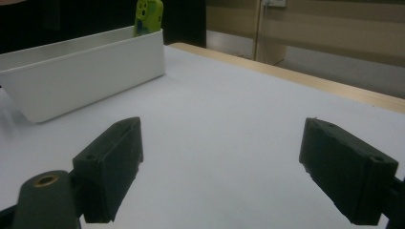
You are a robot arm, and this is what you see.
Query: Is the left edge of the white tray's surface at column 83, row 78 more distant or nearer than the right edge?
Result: nearer
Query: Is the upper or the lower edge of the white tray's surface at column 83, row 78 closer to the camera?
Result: upper
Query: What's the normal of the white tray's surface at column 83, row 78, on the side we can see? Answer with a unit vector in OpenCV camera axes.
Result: [0.67, 0.42, -0.61]
